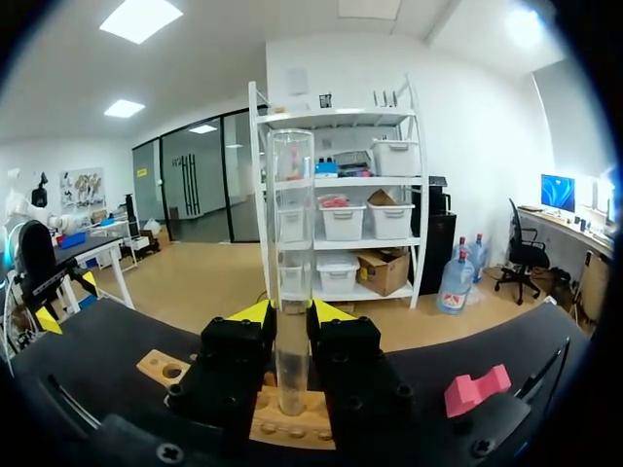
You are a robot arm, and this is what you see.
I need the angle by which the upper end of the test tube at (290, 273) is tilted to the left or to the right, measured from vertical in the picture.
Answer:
0°
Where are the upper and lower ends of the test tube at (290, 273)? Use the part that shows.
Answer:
(292, 129) and (291, 414)
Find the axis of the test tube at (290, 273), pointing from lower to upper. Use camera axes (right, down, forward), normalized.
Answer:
(0.01, -1.00, -0.05)
